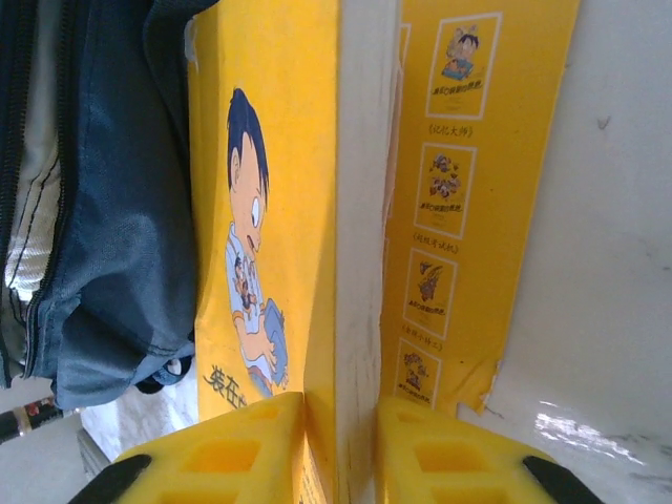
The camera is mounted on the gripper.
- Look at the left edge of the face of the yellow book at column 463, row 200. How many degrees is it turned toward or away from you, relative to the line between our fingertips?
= 44 deg away from me
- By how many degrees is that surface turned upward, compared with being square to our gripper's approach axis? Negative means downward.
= 9
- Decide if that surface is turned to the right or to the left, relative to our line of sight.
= To the left
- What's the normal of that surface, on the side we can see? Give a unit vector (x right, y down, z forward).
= x=-0.70, y=0.19, z=-0.69
